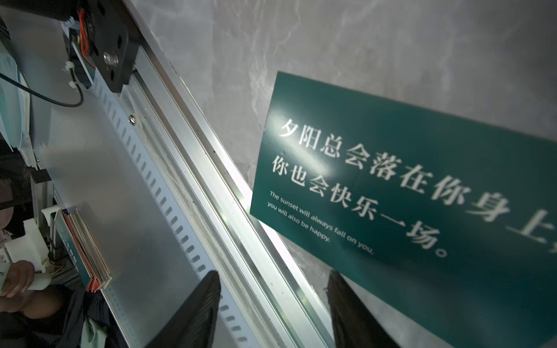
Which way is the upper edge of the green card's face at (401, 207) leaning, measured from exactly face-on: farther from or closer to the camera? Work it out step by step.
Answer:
Normal (right, down, forward): (-0.49, 0.27, -0.83)
Result: Closer
